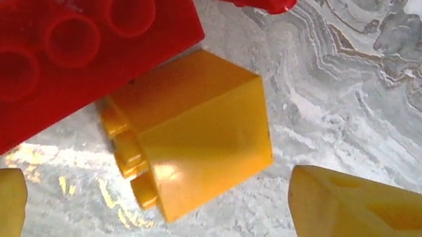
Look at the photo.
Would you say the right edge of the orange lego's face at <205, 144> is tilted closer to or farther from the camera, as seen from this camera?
Farther.
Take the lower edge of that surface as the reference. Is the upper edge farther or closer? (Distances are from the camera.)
Closer.
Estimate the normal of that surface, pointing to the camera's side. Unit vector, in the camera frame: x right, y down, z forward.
[0.52, 0.38, -0.77]
